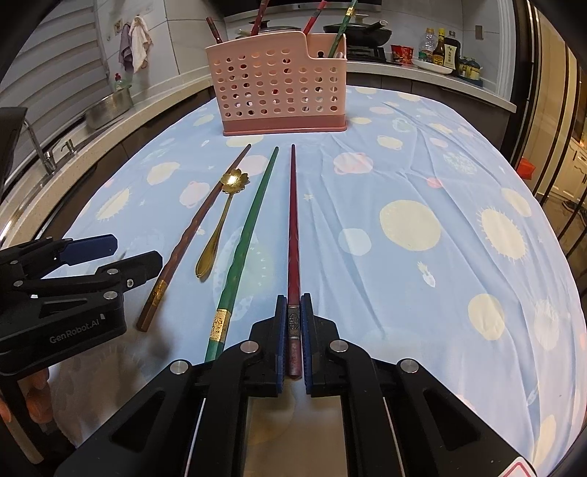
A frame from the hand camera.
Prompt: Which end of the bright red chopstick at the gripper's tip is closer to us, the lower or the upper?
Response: lower

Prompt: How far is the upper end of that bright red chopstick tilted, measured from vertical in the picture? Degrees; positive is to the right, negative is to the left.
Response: 0

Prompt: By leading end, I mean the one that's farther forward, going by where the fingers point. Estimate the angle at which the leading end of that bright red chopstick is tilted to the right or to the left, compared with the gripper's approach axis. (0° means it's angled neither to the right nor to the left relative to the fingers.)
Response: left by 1°

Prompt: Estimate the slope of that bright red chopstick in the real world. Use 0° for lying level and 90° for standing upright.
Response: 3°

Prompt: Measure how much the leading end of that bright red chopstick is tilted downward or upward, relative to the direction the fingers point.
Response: up by 33°

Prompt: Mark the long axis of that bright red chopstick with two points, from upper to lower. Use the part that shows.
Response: <293, 144> and <294, 378>

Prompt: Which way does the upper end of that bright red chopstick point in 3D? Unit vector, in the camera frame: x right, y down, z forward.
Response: x=0.00, y=-0.72, z=0.69

